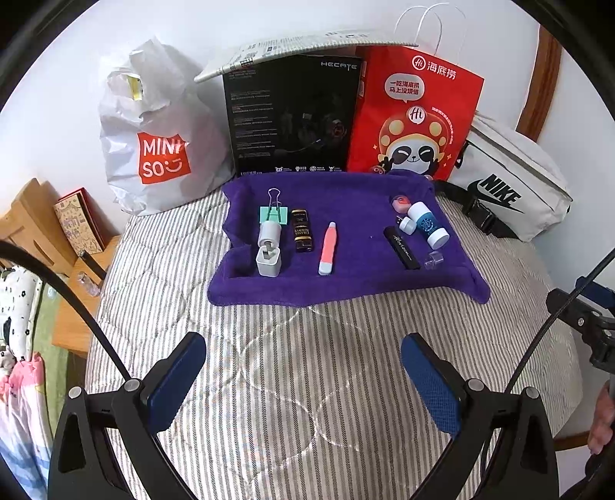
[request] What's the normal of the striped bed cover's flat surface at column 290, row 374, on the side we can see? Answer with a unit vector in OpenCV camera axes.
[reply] x=0.03, y=-0.62, z=-0.79
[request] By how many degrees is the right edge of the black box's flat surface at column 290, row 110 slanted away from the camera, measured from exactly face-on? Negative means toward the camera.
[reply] 3
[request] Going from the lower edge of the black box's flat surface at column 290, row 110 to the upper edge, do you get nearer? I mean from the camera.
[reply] Yep
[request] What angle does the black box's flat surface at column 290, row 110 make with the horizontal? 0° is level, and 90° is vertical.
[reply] 89°
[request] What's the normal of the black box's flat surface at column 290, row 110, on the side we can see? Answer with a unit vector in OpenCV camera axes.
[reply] x=0.11, y=0.78, z=-0.62
